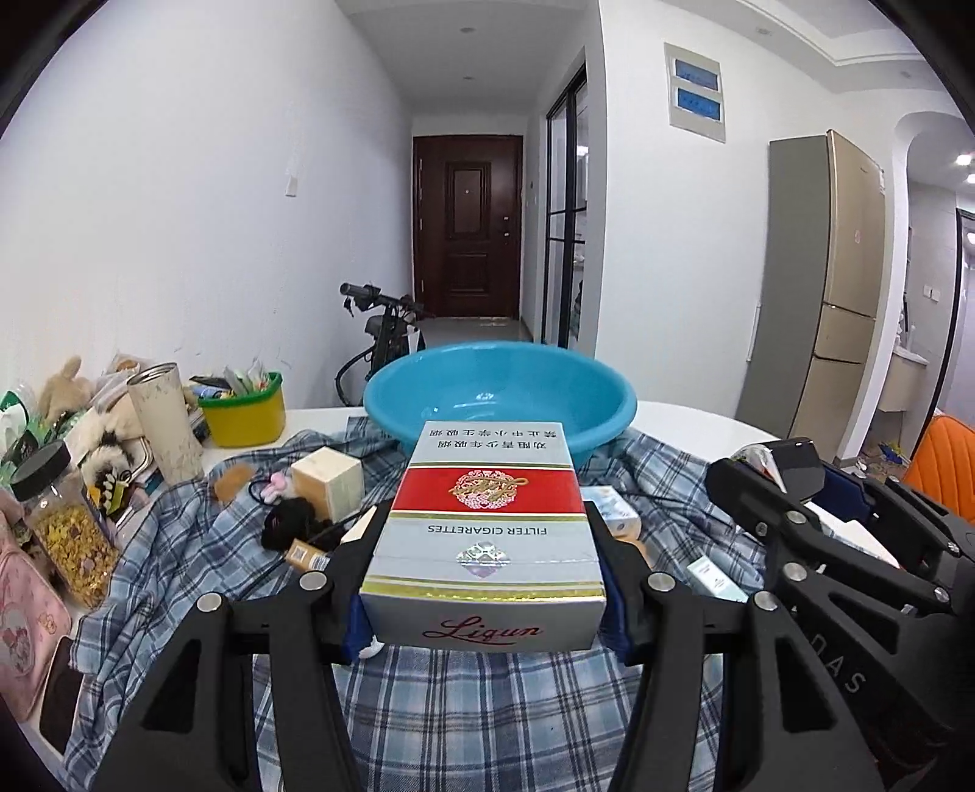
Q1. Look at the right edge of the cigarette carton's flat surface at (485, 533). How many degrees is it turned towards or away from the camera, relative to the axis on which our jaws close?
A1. 1° towards

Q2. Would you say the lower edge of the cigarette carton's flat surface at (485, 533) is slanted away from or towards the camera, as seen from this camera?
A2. towards

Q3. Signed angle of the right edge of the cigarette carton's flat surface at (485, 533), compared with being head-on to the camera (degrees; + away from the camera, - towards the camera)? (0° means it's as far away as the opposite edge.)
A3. -1

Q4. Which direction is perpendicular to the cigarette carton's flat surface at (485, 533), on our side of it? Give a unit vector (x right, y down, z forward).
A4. (-0.01, -0.91, -0.42)

